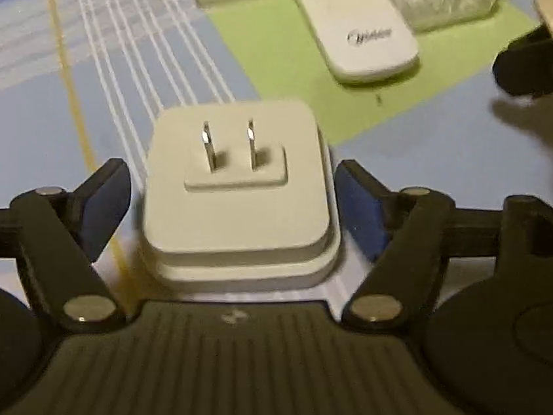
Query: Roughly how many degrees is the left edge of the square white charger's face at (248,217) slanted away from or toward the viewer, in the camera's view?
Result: 3 degrees away from the viewer
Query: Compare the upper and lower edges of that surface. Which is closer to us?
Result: the lower edge
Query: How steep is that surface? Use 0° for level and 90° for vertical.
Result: 0 degrees
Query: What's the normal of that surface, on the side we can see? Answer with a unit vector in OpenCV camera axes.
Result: x=-0.01, y=-0.44, z=-0.90
